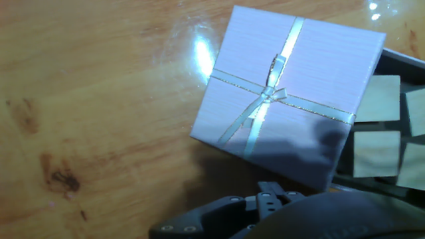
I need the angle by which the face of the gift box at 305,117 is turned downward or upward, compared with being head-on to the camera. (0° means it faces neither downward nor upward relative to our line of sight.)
4° upward.
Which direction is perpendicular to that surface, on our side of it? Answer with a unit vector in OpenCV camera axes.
[-0.40, -0.06, -0.92]
